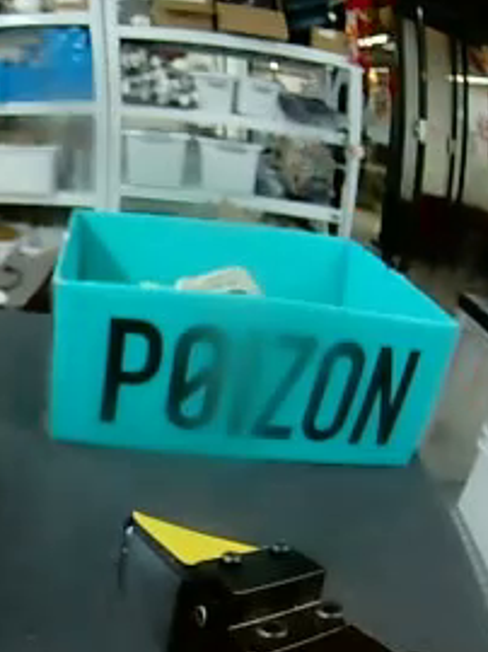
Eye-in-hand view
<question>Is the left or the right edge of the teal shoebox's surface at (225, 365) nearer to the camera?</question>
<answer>the left edge</answer>
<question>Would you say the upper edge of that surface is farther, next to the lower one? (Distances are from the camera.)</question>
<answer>no</answer>
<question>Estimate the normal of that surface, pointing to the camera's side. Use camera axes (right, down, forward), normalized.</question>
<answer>[0.21, 0.40, -0.89]</answer>
